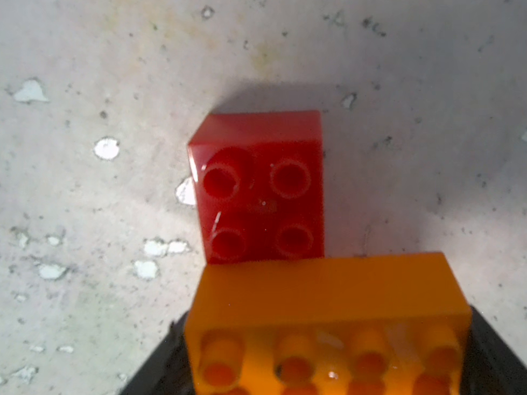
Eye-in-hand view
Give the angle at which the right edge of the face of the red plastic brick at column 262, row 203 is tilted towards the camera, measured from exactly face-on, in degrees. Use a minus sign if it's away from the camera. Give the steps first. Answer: Normal (right, down, forward): (-0.04, 0.48, -0.88)
Result: 2
